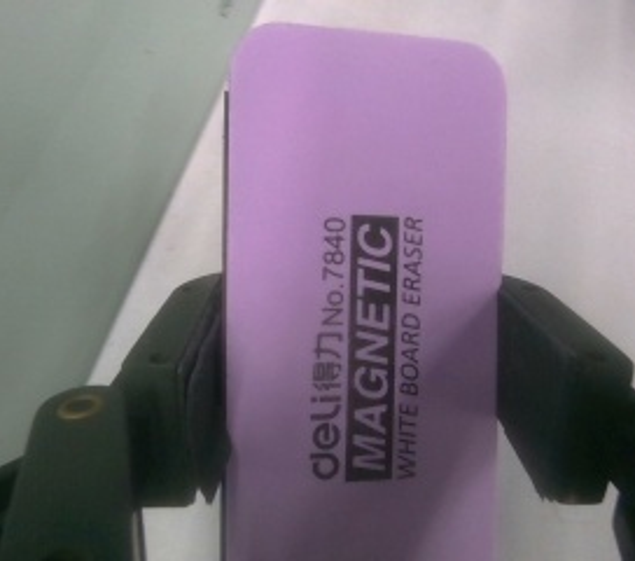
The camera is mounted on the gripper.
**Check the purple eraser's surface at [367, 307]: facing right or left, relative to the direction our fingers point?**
Right

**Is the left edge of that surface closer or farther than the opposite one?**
Closer

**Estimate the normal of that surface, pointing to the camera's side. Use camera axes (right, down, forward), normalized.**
(0.20, -0.02, -0.98)

